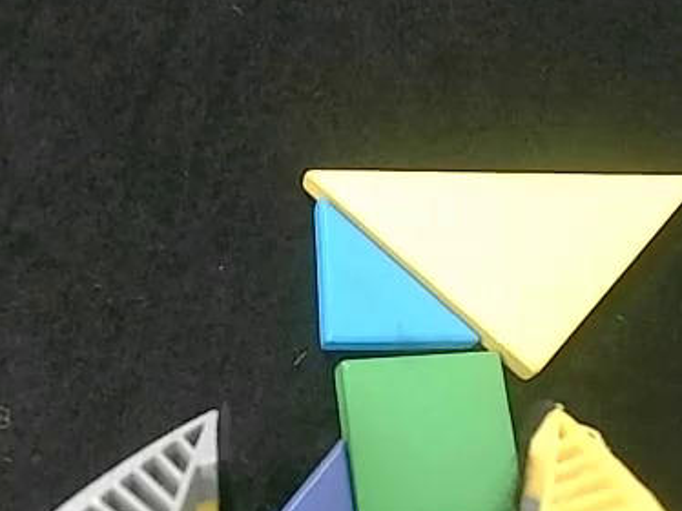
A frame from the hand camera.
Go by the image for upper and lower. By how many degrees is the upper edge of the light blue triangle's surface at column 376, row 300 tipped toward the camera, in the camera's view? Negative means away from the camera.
-20
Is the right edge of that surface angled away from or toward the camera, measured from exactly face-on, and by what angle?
13° away from the camera
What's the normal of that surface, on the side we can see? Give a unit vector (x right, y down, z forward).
[0.17, -0.39, -0.91]
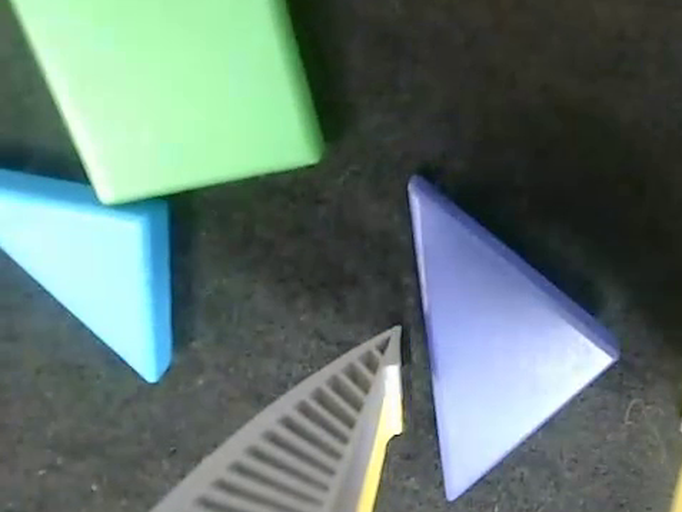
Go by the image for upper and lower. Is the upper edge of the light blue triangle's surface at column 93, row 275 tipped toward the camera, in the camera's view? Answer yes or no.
Yes
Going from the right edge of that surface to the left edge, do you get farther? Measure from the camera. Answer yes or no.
Yes
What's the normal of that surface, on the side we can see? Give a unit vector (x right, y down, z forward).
[-0.15, 0.39, -0.91]
